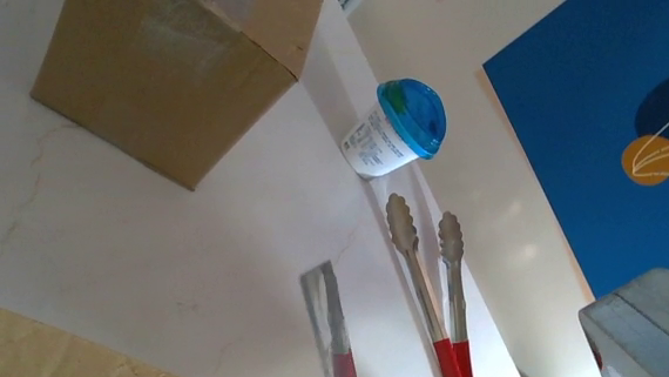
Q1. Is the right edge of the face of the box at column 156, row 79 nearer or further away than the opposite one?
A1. nearer

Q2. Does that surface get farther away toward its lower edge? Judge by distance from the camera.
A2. yes

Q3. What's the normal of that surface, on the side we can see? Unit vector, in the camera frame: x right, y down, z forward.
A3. x=-0.16, y=0.71, z=-0.68

